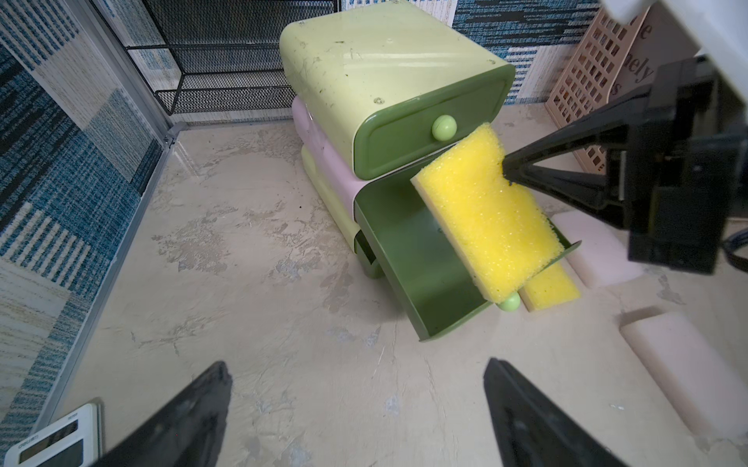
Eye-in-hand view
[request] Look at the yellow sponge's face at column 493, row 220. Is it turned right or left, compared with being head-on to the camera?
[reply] right
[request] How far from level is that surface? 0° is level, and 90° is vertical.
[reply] 29°
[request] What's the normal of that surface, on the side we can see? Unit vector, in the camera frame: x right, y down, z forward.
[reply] (0.16, -0.11, -0.98)
